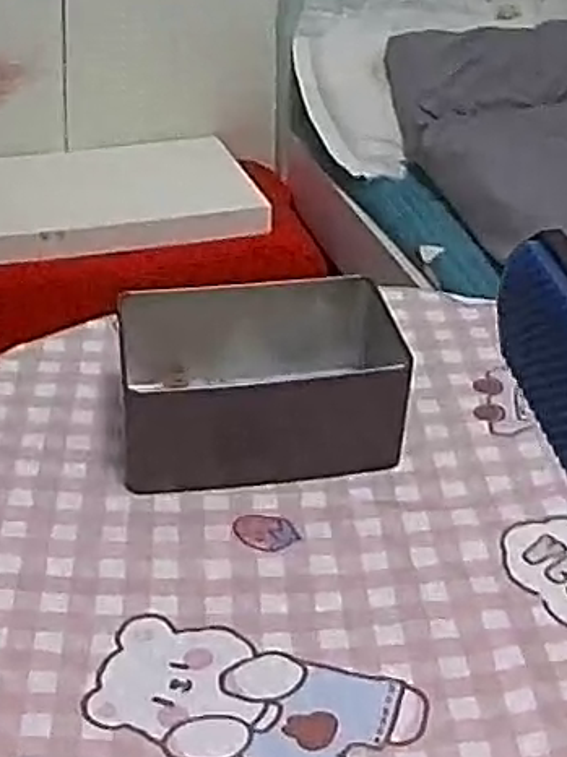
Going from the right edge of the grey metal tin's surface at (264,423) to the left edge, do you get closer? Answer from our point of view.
yes

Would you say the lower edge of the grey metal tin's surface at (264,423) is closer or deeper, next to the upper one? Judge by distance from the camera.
deeper

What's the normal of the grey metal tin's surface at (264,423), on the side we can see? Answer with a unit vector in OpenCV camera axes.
(0.20, 0.57, -0.80)

